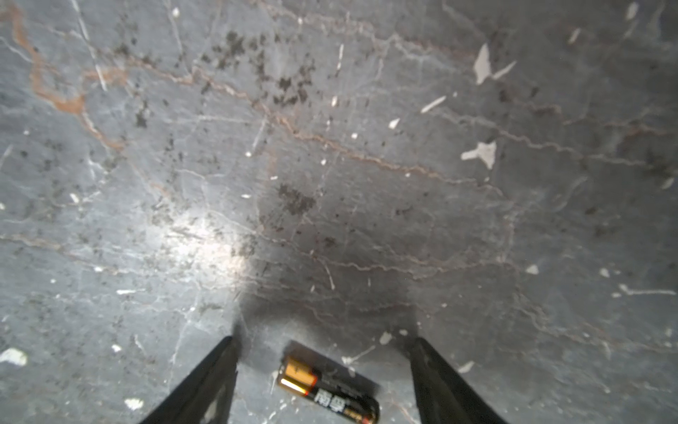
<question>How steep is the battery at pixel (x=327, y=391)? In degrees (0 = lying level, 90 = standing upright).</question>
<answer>1 degree.</answer>
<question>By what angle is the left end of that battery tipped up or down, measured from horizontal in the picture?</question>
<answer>24 degrees up.</answer>
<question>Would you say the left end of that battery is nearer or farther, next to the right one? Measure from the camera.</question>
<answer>Nearer.</answer>
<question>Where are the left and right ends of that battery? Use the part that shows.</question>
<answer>(x=279, y=369) and (x=378, y=414)</answer>
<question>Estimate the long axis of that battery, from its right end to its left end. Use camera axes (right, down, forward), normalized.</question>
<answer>x=-0.87, y=-0.47, z=-0.18</answer>
